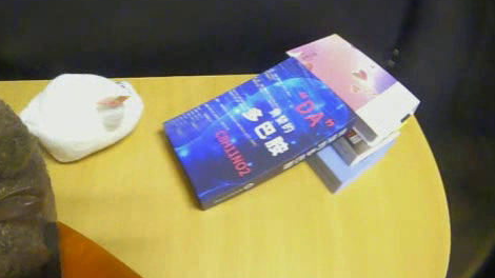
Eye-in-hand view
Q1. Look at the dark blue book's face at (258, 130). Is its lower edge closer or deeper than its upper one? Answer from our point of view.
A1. Closer

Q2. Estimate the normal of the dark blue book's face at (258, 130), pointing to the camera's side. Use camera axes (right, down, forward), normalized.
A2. [-0.04, -0.51, -0.86]

